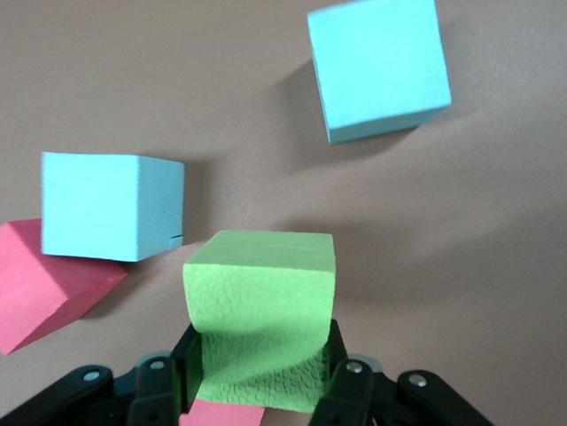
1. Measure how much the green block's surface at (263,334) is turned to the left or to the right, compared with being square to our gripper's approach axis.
Left by 6°.
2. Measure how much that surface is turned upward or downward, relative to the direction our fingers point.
Down by 6°.
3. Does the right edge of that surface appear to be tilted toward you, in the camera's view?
Yes.
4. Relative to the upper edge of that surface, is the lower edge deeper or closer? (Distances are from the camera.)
Deeper.
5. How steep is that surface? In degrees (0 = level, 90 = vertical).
7°.
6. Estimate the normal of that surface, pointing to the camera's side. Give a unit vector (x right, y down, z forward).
[-0.11, 0.18, -0.98]
